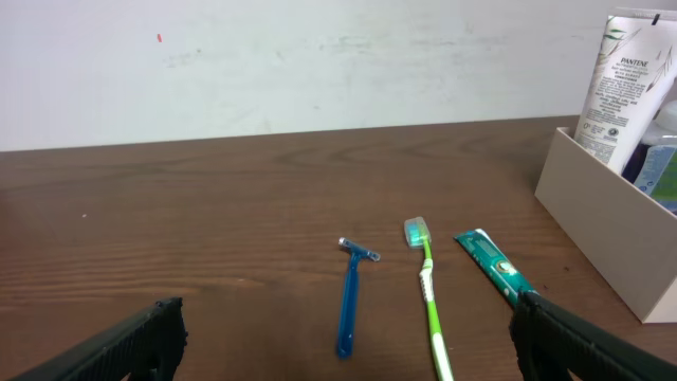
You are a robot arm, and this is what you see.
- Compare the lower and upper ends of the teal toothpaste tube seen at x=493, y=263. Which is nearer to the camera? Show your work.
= Ends: upper x=464, y=228; lower x=525, y=300
Axis, lower to upper (right, down, forward): [-0.17, -0.47, 0.87]
Result: Lower
